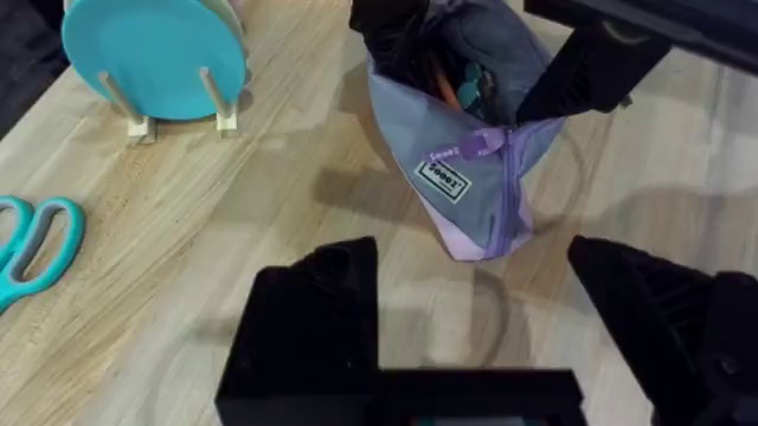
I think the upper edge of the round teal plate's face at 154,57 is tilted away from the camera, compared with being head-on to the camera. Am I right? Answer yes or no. No
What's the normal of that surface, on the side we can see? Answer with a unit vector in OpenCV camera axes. x=0.15, y=0.86, z=-0.49
